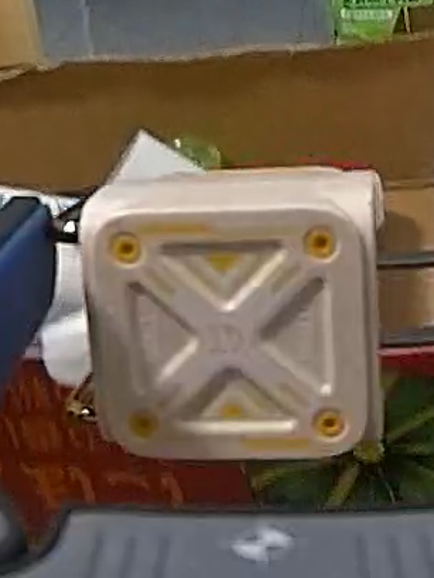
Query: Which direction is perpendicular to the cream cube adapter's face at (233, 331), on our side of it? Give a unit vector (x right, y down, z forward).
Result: [-0.11, 0.22, -0.97]
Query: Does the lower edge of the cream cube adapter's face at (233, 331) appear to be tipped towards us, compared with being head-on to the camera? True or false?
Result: False
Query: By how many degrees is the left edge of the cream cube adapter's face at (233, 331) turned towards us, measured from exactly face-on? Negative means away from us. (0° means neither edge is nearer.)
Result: -6
